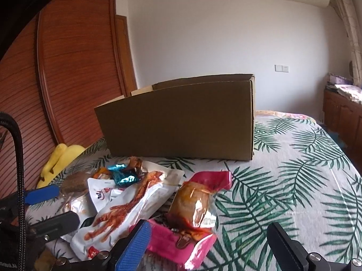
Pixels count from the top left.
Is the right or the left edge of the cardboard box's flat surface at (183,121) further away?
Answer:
Left
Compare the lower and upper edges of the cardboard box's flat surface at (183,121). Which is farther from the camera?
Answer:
Lower
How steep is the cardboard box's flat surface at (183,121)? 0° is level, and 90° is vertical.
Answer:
87 deg
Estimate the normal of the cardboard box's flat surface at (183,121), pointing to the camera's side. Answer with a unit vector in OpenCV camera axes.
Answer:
[-0.38, 0.45, -0.81]
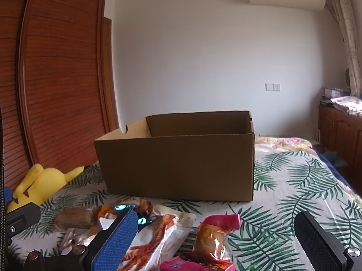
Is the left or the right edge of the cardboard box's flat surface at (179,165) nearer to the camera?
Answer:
Right
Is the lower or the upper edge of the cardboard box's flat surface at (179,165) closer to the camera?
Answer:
Upper
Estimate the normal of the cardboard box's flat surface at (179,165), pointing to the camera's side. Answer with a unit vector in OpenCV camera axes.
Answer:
[-0.30, 0.32, -0.90]
